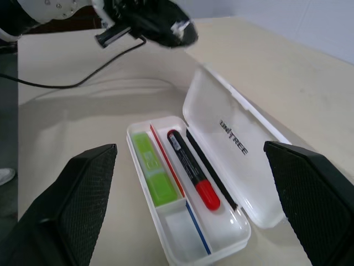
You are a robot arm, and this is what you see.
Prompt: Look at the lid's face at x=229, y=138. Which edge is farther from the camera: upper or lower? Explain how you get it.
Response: Normal (right, down, forward): [-0.89, 0.08, -0.44]
Result: the lower edge

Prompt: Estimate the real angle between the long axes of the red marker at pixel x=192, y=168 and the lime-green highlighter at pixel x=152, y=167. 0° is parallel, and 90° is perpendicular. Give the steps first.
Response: Ends: lower x=217, y=209; upper x=169, y=131
Axis, upper to lower (right, down, forward): [0.40, 0.64, -0.66]
Other ends: upper x=137, y=132; lower x=167, y=203
Other axis, lower to upper: [-0.38, -0.61, 0.69]
Result: 3 degrees

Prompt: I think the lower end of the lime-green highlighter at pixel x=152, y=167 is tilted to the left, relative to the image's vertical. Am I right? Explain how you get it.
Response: Ends: lower x=167, y=203; upper x=137, y=132
Result: nope

